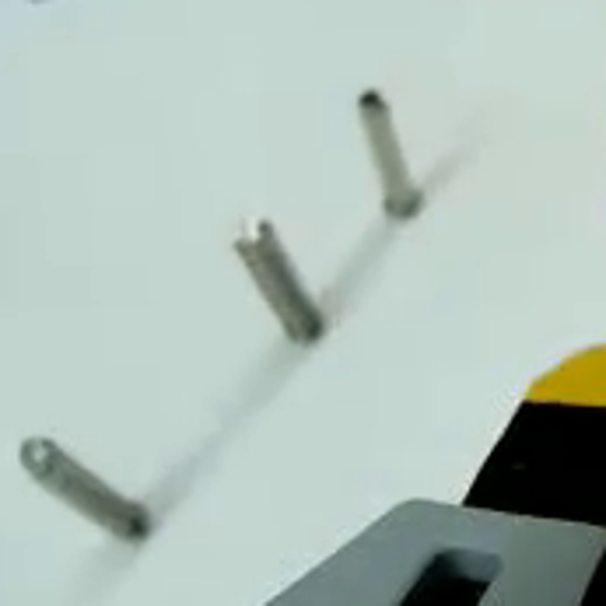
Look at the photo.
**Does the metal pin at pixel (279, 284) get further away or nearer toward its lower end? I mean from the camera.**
further away

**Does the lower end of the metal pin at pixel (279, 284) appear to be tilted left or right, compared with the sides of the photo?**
right

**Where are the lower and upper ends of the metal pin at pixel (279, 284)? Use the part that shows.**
(313, 341) and (247, 225)

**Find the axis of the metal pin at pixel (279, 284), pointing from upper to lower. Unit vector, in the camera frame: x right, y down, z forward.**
[0.30, 0.55, 0.78]

